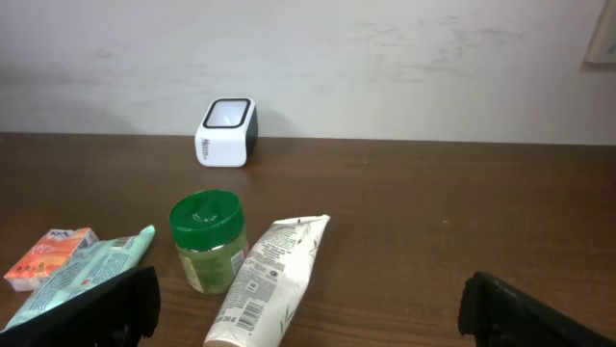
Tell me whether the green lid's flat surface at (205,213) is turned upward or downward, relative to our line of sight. Up
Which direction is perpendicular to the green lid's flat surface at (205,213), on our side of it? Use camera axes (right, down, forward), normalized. [-0.05, -0.84, -0.54]
